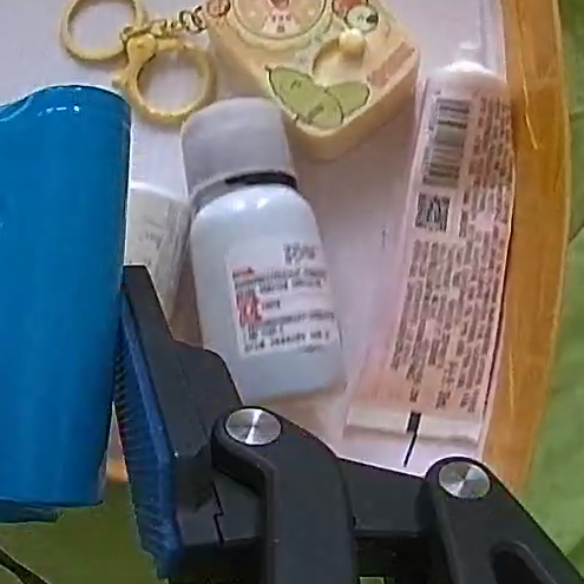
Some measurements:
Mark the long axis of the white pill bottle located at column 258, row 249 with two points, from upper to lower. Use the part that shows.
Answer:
column 226, row 100 and column 283, row 400
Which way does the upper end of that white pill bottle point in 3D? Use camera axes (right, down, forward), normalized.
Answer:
[-0.20, -0.94, 0.26]
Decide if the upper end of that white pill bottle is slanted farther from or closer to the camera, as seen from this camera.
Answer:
Farther.
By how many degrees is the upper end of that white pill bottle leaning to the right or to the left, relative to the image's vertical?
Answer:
11 deg left.
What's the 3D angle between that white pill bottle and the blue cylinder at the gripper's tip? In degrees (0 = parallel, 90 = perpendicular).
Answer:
14 deg.
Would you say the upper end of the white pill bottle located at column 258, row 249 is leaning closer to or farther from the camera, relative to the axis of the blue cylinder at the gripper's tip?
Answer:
Farther.
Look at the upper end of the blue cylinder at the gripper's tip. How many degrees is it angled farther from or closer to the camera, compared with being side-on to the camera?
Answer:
7 deg farther.
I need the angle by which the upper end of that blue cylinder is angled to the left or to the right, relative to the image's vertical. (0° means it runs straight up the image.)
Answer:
5 deg right.
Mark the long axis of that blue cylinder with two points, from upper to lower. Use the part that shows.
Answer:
column 40, row 81 and column 2, row 522
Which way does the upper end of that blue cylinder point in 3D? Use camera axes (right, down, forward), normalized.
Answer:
[-0.01, -0.99, 0.13]
